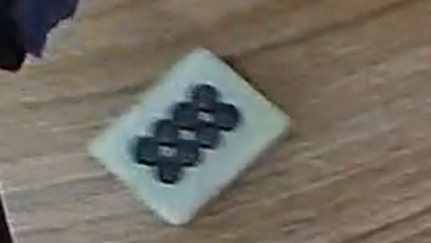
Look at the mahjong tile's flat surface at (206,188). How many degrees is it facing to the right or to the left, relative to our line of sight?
7° left
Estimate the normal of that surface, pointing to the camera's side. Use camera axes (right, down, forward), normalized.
(-0.11, -0.10, -0.99)
